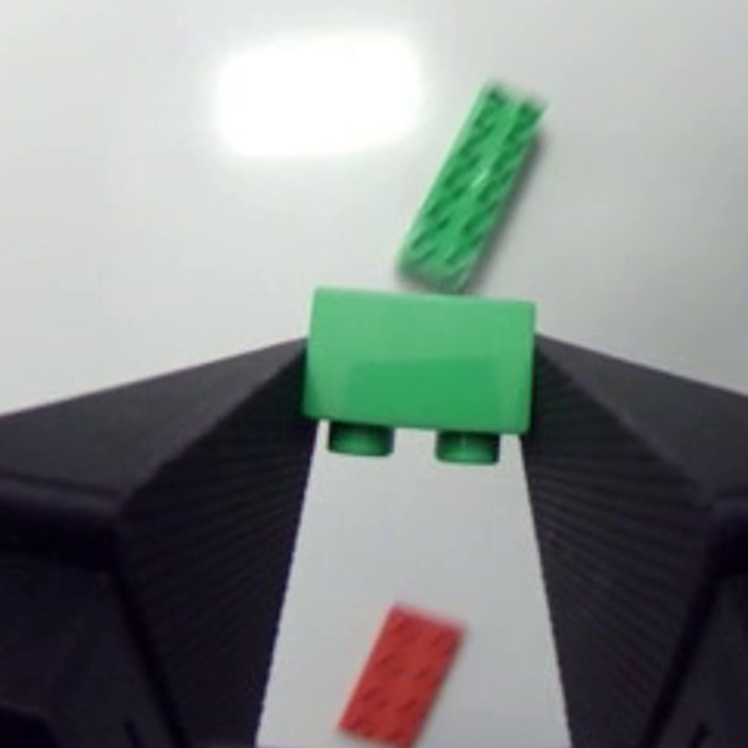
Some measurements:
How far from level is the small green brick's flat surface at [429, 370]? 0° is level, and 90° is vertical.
9°

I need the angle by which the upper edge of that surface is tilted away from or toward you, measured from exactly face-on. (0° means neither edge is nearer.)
0°

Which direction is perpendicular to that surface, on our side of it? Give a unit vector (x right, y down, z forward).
x=-0.12, y=0.00, z=-0.99

